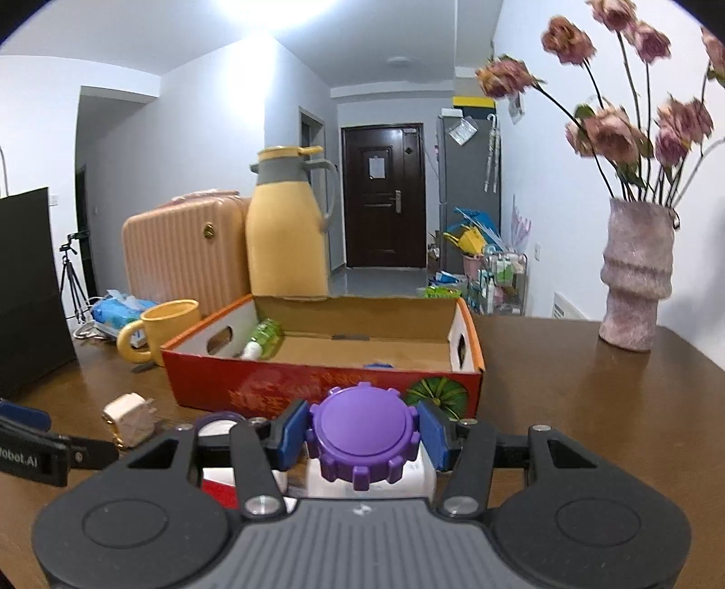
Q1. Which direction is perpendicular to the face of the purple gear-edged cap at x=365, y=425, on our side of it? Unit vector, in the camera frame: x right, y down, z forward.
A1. [0.04, -0.81, -0.58]

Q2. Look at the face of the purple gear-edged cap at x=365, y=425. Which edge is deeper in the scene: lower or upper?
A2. upper

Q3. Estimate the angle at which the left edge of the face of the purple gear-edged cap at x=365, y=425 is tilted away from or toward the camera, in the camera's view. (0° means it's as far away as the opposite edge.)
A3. 3 deg toward

